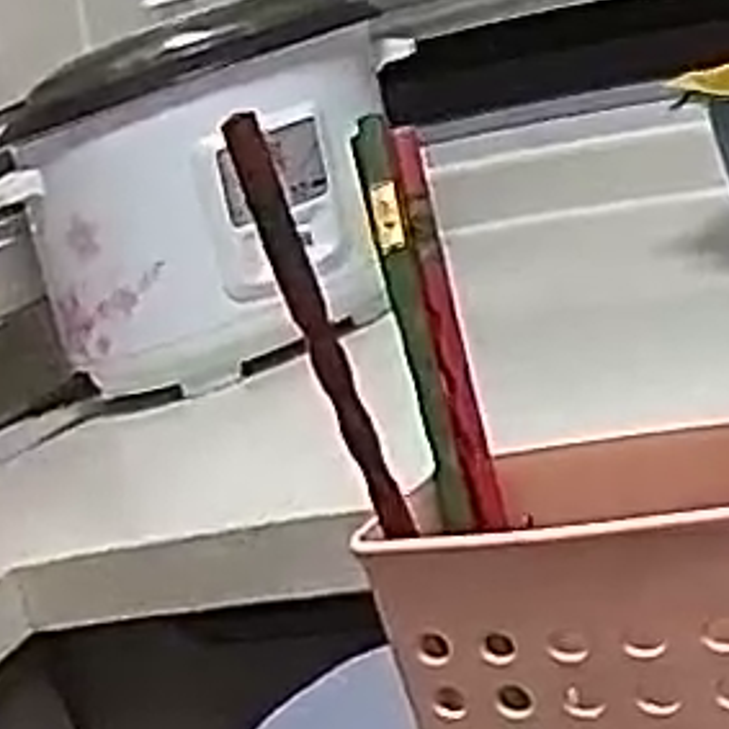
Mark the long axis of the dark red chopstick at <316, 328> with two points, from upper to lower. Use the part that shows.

<235, 113> and <405, 542>

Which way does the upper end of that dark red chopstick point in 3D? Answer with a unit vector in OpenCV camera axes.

[-0.41, -0.91, -0.07]

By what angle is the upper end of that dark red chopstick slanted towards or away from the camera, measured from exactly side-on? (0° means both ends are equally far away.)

2 degrees towards

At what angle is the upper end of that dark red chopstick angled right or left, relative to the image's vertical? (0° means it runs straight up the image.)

22 degrees left

